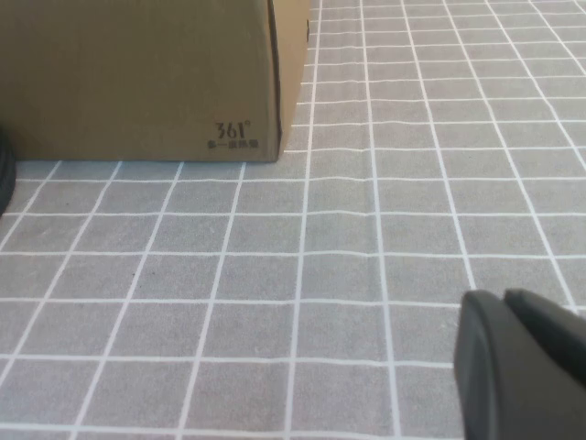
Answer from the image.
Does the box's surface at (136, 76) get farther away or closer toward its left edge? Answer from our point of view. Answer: Farther away.
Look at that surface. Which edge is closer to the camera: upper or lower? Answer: Upper.
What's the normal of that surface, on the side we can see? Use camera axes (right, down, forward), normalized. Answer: (-0.09, 0.67, -0.73)
